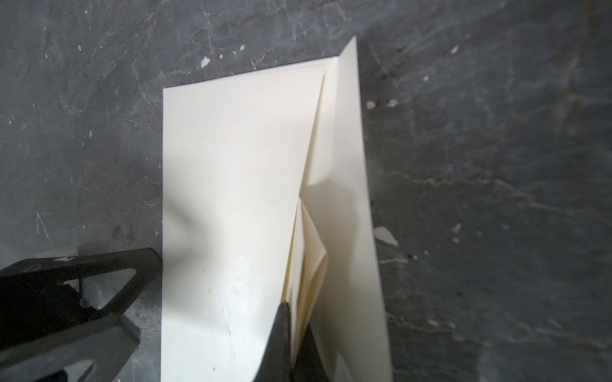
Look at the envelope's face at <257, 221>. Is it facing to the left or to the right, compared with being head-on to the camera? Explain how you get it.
Normal (right, down, forward): x=-0.39, y=0.04, z=-0.92
Result: Left.
